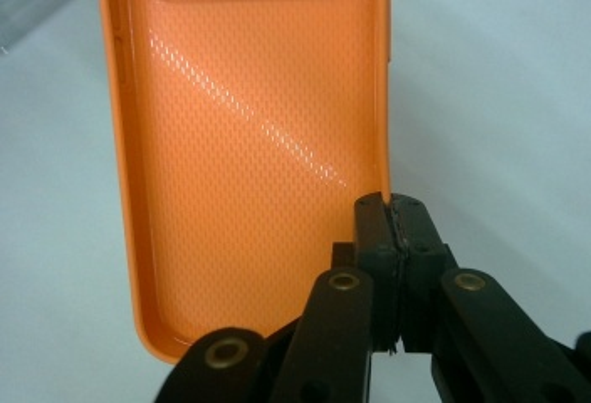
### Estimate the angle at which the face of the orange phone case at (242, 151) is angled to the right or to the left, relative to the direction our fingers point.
1° right.

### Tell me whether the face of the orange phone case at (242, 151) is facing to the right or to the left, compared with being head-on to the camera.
Left.

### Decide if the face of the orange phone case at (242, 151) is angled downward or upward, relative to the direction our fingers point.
Up.

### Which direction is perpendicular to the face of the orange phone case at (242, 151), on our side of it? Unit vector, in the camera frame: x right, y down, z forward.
x=-0.14, y=0.17, z=-0.98

